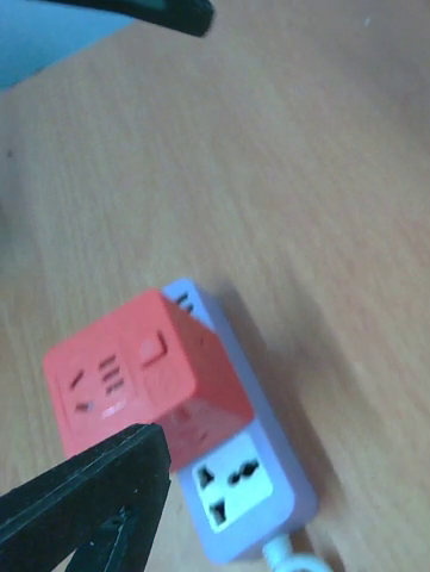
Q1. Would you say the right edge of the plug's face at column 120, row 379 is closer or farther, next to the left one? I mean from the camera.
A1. Closer

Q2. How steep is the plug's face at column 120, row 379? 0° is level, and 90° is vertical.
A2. 2°

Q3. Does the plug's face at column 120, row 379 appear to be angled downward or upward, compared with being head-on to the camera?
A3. Upward

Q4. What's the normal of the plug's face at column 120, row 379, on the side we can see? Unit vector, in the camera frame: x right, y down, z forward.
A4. (-0.45, -0.44, -0.77)

